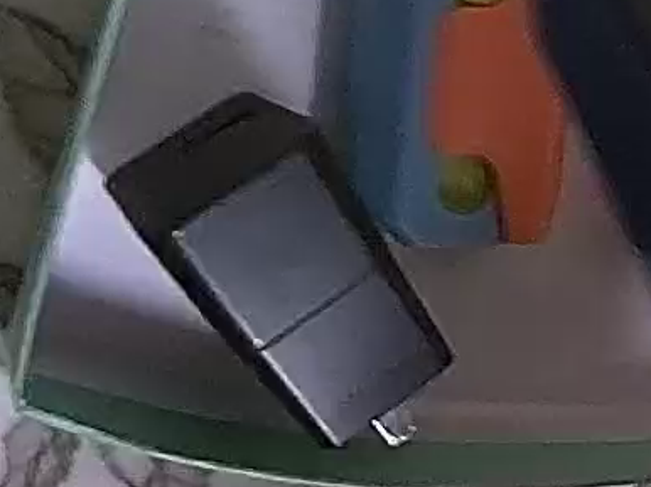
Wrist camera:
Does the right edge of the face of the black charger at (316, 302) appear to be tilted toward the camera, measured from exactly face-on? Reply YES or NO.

NO

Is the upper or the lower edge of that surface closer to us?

upper

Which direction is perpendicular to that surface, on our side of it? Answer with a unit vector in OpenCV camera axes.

(0.36, 0.30, -0.88)

